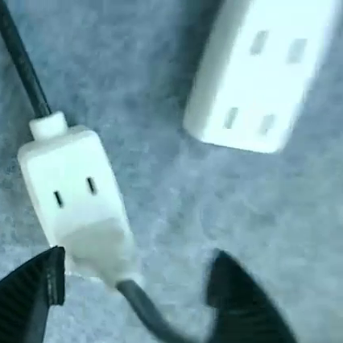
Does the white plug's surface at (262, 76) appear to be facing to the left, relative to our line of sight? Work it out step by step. Normal (right, down, forward): (0.23, 0.34, -0.91)
Result: No.
